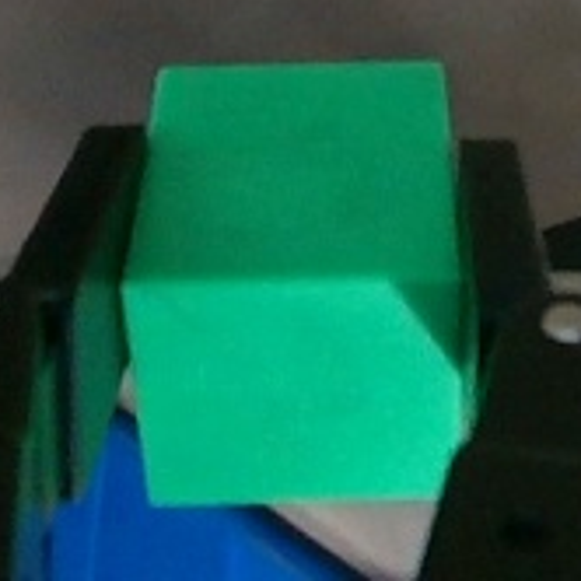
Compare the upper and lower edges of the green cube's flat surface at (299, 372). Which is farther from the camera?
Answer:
the lower edge
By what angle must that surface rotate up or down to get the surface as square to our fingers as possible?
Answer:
turn it up by 15 degrees
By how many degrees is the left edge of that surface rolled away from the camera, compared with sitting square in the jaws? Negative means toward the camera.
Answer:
1
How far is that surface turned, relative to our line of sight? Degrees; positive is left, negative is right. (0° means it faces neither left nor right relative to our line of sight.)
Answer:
5
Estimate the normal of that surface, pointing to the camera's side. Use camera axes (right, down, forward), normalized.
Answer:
x=-0.07, y=0.66, z=-0.74
